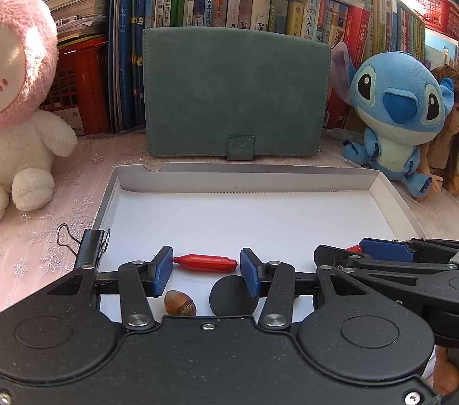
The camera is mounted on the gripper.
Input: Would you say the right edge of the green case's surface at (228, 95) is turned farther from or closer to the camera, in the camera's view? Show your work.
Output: Normal (right, down, forward): x=0.18, y=0.53, z=-0.83
Result: Farther from the camera
